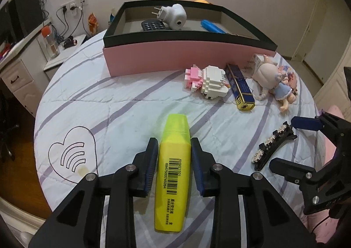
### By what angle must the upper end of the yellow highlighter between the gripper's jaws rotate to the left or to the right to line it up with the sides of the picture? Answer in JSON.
{"turn": "left", "degrees": 4}

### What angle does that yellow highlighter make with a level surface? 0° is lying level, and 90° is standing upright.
5°

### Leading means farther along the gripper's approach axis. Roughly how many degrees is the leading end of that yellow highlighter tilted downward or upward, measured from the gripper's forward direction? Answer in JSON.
{"direction": "up", "degrees": 44}

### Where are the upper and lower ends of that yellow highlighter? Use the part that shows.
[177, 114] and [168, 231]

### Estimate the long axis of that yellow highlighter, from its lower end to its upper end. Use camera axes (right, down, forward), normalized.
(0.06, -0.91, 0.40)

